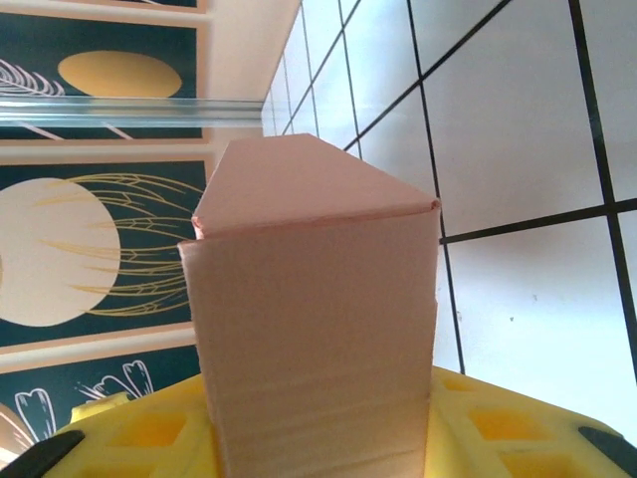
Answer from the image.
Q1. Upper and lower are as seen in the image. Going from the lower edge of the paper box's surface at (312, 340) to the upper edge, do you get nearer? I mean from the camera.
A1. Yep

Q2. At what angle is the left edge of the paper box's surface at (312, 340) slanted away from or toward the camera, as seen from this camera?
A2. 11 degrees toward the camera

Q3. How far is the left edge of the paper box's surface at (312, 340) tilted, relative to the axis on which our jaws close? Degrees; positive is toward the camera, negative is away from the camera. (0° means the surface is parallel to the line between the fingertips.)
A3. 10

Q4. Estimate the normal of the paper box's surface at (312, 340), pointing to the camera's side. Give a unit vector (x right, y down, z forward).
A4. x=0.17, y=0.33, z=-0.93

